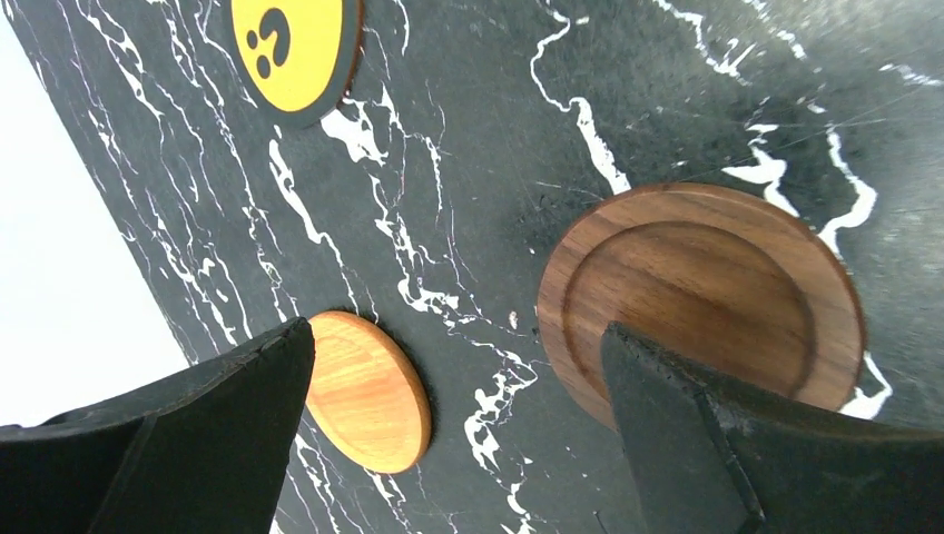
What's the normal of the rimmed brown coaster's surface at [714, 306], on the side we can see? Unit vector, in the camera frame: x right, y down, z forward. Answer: [-0.54, 0.31, -0.79]
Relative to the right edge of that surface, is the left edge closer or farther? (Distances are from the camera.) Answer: farther
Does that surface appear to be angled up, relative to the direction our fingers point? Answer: yep
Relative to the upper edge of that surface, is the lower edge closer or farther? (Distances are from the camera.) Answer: farther
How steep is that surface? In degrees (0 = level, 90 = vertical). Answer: 1 deg
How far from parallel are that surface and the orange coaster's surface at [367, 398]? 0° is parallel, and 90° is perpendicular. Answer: 1 deg
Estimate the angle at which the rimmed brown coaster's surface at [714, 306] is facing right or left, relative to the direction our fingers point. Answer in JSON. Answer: {"direction": "left", "degrees": 37}
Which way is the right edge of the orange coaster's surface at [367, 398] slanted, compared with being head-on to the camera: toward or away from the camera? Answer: toward
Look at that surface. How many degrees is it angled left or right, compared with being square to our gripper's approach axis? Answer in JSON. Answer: {"direction": "left", "degrees": 37}
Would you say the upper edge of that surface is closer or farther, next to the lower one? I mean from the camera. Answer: closer
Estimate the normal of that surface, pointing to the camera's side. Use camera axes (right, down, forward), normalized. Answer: [-0.54, 0.30, -0.79]
